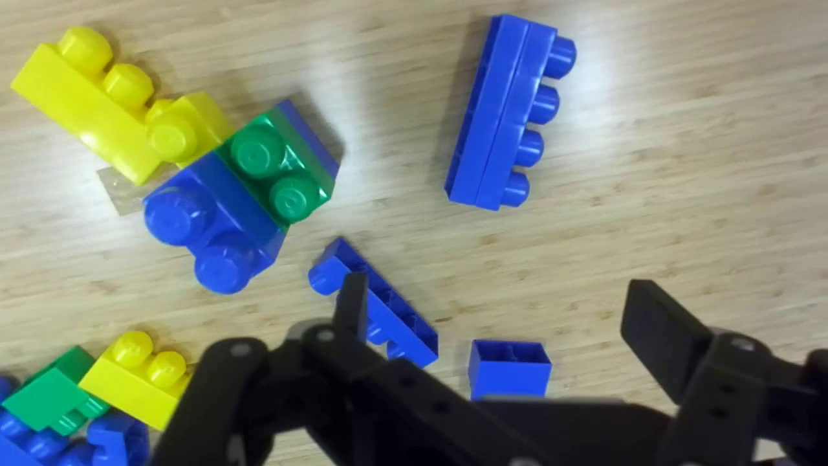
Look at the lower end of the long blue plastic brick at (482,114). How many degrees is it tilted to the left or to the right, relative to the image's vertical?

17 deg left

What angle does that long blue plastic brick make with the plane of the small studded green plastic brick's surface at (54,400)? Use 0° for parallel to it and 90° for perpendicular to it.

0 deg

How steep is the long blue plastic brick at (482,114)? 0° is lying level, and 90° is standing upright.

0 deg

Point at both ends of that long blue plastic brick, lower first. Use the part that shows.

(455,202) and (512,16)

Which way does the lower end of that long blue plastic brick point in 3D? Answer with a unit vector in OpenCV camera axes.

(-0.25, 0.90, 0.37)

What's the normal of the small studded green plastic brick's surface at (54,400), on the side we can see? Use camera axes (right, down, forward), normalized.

(0.14, 0.41, -0.90)

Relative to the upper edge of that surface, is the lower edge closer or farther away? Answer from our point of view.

farther away

